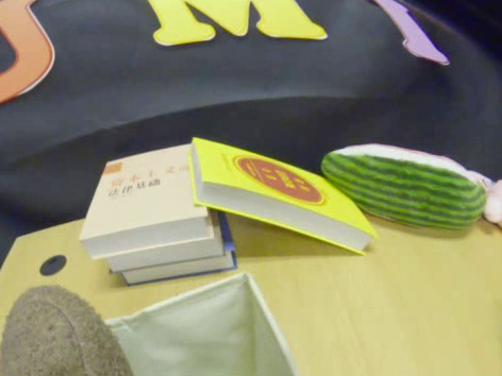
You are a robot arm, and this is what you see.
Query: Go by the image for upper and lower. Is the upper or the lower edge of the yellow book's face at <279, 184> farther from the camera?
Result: upper
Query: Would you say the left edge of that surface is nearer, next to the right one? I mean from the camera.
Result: yes
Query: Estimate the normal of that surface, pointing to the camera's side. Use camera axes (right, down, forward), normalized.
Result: (0.39, -0.83, -0.39)
